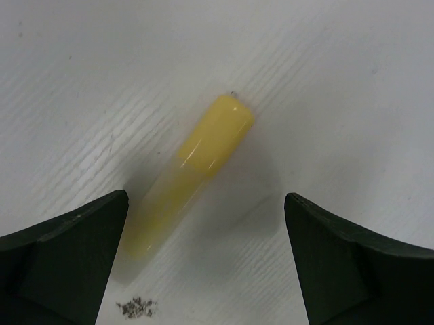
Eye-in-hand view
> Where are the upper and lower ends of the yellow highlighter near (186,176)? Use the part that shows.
(241,102) and (129,255)
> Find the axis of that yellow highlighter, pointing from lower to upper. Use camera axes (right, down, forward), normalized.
[0.59, -0.79, -0.14]
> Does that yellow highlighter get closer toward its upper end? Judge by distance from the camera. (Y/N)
Y
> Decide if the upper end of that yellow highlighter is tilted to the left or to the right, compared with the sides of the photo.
Right.
